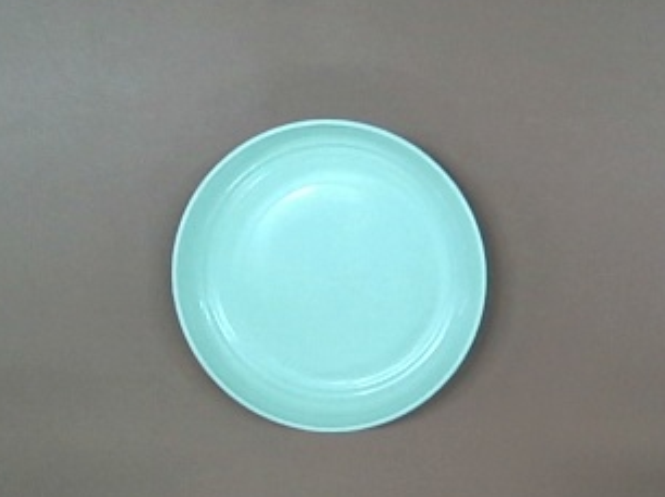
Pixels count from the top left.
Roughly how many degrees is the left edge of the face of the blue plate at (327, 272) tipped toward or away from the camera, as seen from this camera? Away by 9 degrees
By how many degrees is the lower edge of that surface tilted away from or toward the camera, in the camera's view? Away by 6 degrees
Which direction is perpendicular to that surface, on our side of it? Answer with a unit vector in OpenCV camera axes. x=-0.14, y=0.08, z=-0.99
